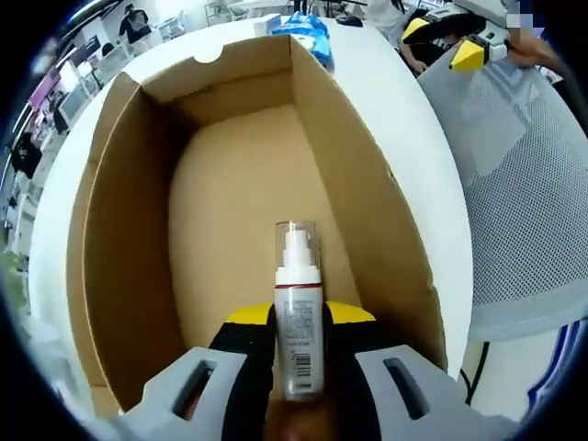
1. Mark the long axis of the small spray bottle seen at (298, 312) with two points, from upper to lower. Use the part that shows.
(295, 221) and (303, 400)
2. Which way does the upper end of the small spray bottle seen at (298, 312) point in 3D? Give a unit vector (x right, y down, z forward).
[-0.02, -0.91, 0.41]
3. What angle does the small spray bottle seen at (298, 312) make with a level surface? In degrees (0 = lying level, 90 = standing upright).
6°
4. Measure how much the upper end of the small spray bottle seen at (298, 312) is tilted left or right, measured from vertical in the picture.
2° left
